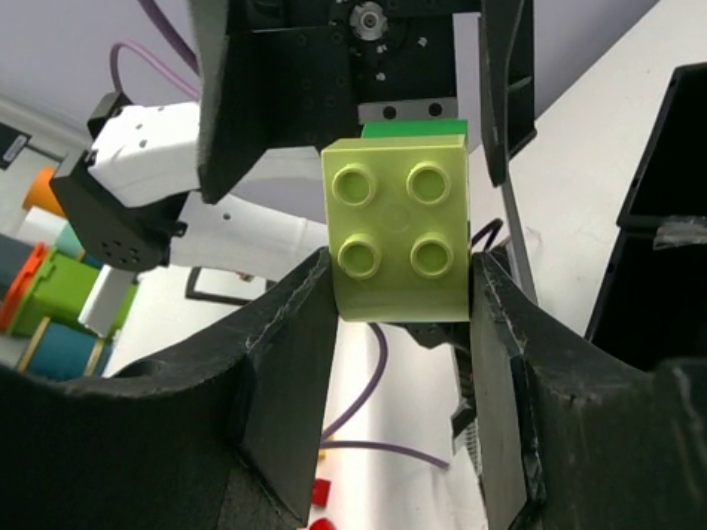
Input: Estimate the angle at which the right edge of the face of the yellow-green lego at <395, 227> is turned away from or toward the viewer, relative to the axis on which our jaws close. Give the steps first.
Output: Normal (right, down, forward): [-0.14, 0.36, -0.92]
Line between the fingertips: [0.99, 0.01, -0.13]
Result: 1 degree toward the viewer
